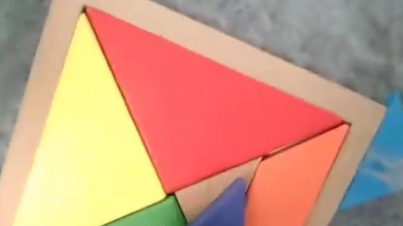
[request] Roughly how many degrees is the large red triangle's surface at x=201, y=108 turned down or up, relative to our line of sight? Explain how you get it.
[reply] Normal (right, down, forward): (0.08, 0.00, -1.00)
Result: Up by 1°
